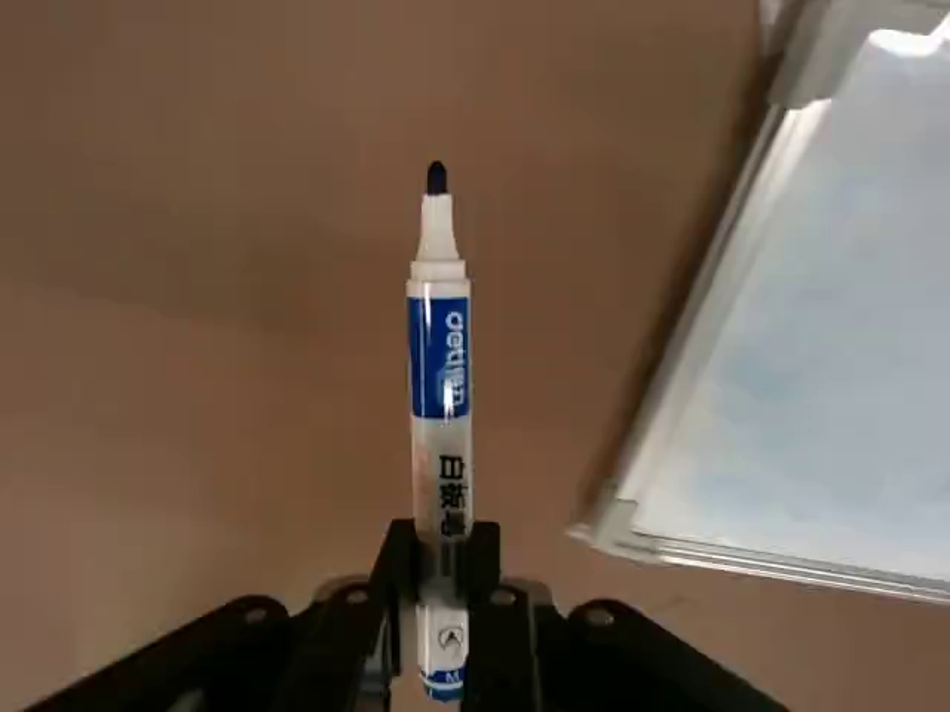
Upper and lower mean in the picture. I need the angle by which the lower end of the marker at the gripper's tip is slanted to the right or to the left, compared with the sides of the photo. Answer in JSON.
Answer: {"direction": "right", "degrees": 1}
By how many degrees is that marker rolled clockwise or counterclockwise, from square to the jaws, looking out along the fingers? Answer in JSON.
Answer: {"direction": "none", "degrees": 0}
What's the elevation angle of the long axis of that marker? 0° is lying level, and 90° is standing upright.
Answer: 21°
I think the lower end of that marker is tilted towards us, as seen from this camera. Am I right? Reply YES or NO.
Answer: NO
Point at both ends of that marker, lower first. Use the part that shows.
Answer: (x=445, y=701) and (x=438, y=162)
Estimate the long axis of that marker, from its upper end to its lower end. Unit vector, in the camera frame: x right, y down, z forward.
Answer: x=0.00, y=0.98, z=0.18
